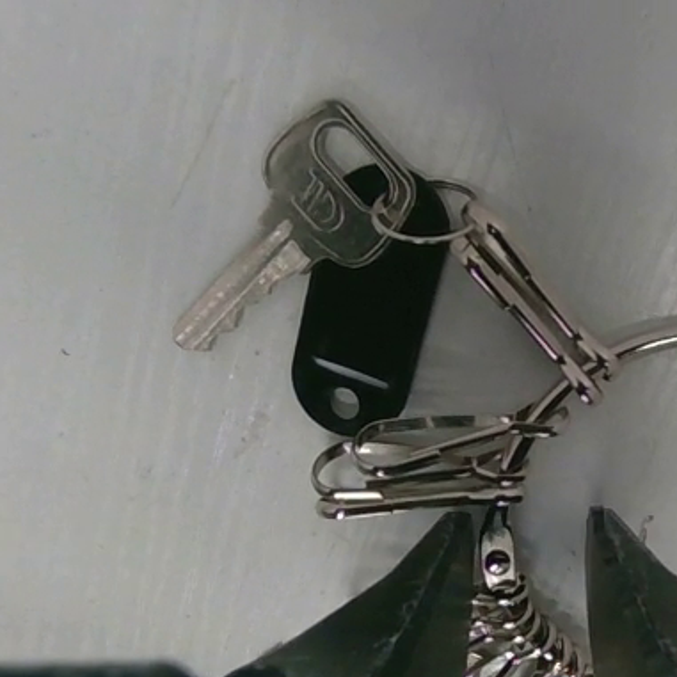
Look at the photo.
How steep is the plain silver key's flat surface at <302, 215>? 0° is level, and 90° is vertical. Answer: 7°.
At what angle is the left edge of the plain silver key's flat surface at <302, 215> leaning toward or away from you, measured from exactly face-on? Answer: Away by 23°.
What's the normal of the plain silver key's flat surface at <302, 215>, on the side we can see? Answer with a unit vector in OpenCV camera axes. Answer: (-0.35, 0.20, -0.92)
